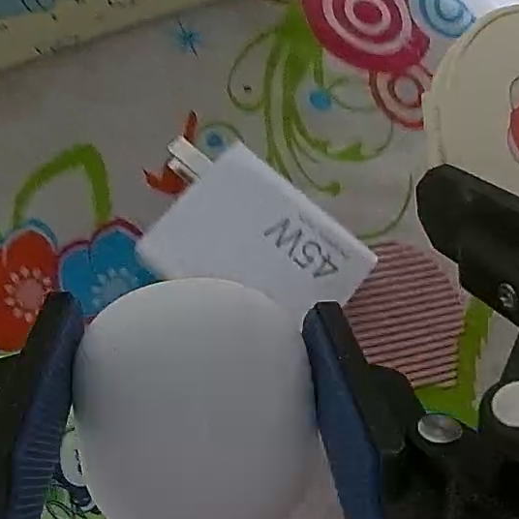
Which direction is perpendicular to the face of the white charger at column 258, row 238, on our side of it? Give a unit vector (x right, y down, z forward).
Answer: (0.13, -0.23, -0.97)
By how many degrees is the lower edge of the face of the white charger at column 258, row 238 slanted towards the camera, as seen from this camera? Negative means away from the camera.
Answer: 15
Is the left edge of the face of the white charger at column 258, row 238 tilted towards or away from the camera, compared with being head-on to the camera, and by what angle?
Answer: Towards the camera by 8°
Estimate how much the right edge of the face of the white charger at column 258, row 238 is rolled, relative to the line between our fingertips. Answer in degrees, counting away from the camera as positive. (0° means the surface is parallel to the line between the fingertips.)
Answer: 0
